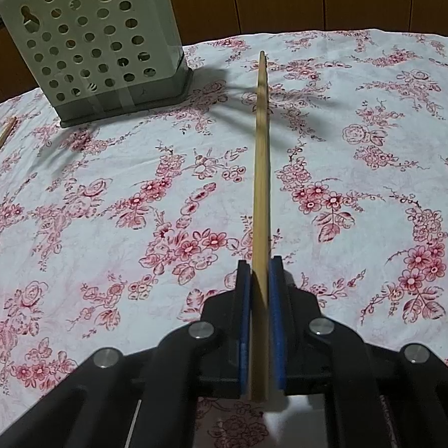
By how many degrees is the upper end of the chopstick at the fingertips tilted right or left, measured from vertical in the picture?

Right by 1°

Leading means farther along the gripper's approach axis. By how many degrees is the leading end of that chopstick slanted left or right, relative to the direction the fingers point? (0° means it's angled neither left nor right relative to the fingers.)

Right by 1°

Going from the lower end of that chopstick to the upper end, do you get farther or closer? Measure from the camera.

Farther

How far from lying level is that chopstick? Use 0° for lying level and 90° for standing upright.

1°

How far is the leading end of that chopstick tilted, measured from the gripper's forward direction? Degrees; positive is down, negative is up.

-34

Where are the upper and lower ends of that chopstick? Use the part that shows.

column 262, row 51 and column 259, row 401

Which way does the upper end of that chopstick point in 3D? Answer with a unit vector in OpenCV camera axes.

[0.08, -0.81, 0.58]

